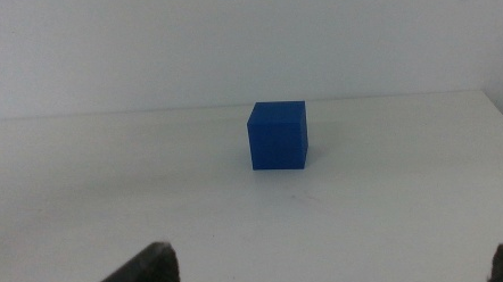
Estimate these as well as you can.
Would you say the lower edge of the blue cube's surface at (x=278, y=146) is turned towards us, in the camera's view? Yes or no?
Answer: No.
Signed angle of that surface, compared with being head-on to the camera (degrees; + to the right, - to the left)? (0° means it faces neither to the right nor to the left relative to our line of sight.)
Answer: -6
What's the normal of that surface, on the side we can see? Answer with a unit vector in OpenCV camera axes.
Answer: x=-0.13, y=0.57, z=-0.81
